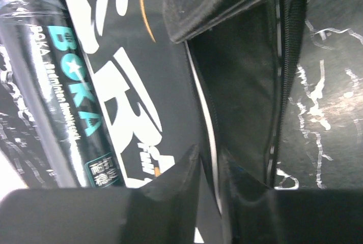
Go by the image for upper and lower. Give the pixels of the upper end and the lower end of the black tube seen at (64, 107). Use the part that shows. (25, 0) and (96, 196)
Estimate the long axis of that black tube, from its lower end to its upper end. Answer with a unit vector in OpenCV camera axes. [-0.23, -0.96, -0.17]
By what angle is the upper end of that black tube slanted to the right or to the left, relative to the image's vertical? to the left by 20°
